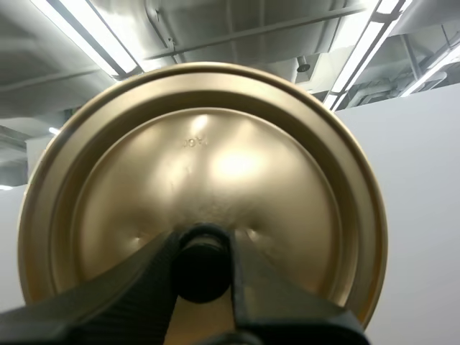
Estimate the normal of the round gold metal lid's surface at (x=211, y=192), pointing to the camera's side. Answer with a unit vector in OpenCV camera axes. x=0.05, y=-0.06, z=-1.00
